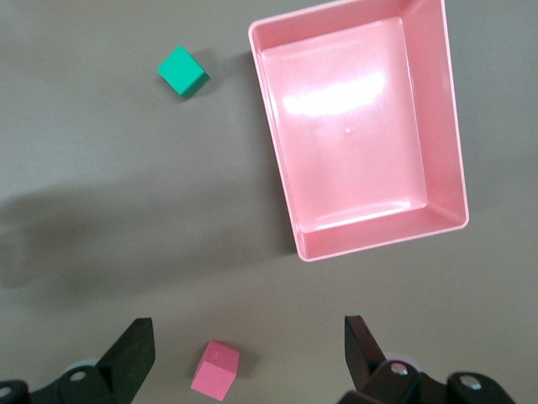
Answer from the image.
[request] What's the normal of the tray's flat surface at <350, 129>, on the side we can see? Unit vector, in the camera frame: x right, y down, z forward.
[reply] (-0.02, 0.21, -0.98)
